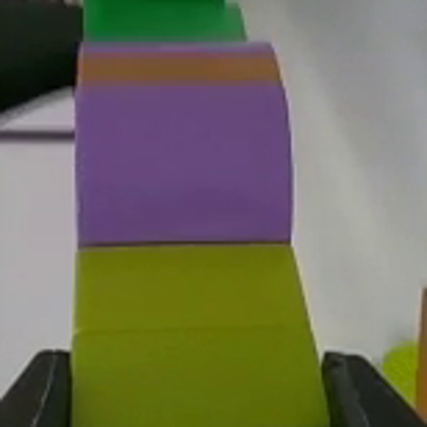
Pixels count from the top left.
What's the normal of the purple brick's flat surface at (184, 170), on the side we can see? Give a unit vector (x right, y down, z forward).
[0.09, -0.24, -0.97]
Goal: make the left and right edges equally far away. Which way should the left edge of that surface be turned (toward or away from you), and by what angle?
turn it away from me by 4 degrees
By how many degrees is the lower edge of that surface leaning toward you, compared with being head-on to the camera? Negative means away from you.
16
